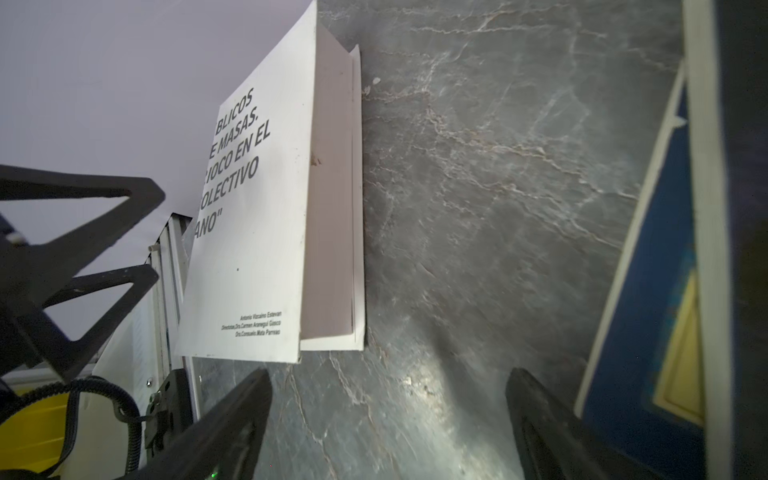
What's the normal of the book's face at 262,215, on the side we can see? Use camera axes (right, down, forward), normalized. (-0.60, -0.22, -0.77)
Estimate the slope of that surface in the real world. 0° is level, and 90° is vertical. 1°.
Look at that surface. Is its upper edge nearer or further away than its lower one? Further away.
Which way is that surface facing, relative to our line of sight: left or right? Left.
